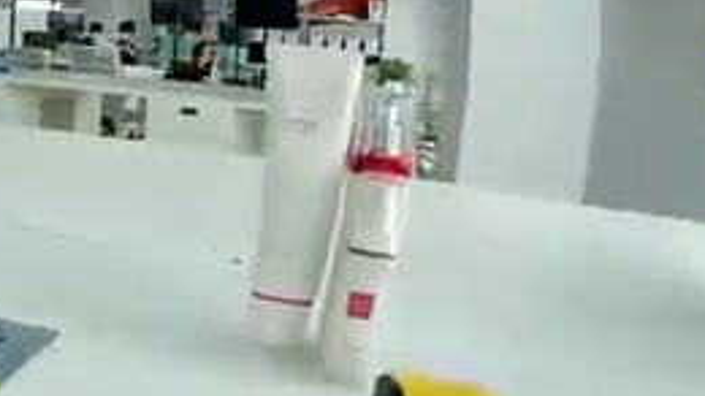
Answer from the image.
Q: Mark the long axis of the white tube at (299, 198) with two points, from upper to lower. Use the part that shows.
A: (317, 48) and (269, 345)
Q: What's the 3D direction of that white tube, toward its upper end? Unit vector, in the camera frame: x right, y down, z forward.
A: (0.16, -0.97, -0.15)
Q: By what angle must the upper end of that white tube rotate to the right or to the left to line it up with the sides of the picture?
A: Turn it to the left by 9°.
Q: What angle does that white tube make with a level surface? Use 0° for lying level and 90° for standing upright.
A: 87°.
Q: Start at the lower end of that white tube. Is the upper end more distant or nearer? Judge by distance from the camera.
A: Nearer.
